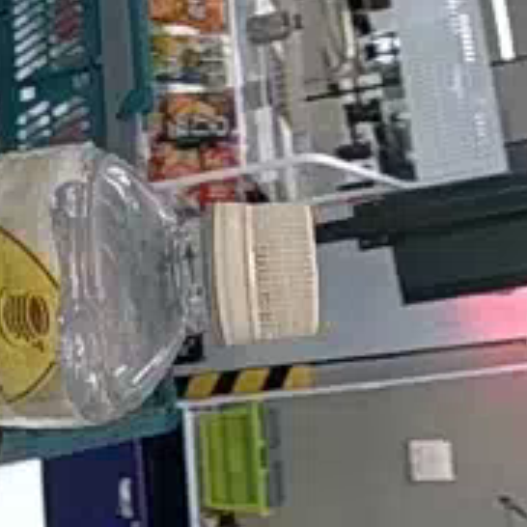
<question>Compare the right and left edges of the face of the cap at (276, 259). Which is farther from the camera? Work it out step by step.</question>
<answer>Normal (right, down, forward): x=0.33, y=-0.09, z=-0.94
Result: Right</answer>
